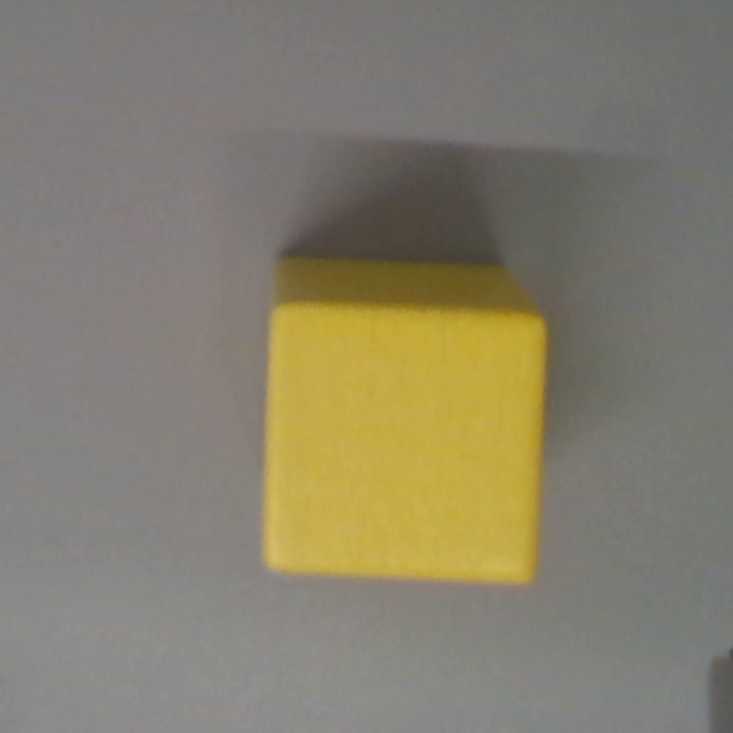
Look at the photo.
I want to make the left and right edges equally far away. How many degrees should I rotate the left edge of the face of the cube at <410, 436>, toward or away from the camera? turn it 5 degrees away from the camera
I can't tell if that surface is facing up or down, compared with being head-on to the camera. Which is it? down
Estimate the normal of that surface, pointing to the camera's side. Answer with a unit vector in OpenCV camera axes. (0.07, 0.22, -0.97)
